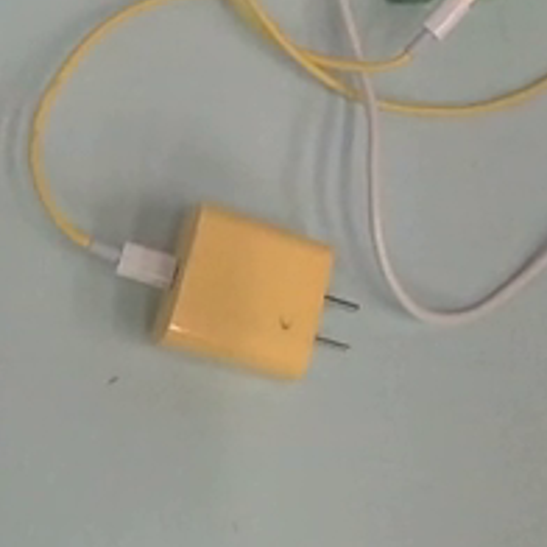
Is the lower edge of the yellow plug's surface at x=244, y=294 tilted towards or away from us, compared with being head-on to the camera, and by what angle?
towards us by 7°
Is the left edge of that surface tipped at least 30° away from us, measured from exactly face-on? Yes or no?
no
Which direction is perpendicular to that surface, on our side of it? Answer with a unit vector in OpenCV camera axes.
x=0.30, y=-0.13, z=-0.95
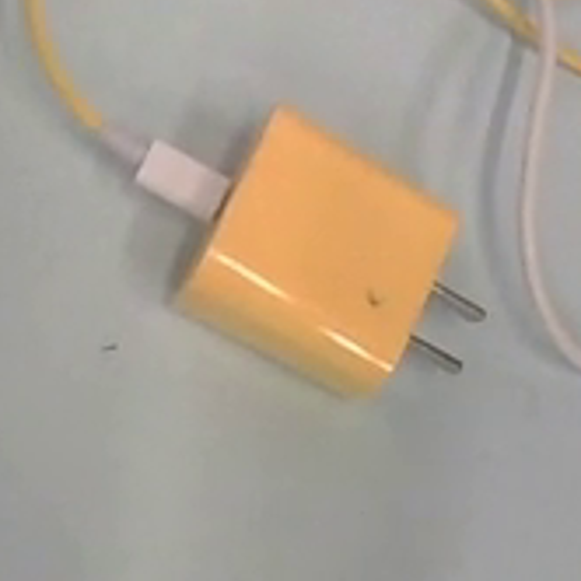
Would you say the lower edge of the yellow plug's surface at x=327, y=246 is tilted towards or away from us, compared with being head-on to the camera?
towards us
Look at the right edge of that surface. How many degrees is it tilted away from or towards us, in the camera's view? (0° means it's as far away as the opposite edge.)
away from us by 17°
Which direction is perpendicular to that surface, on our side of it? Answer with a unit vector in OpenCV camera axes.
x=0.26, y=-0.24, z=-0.93
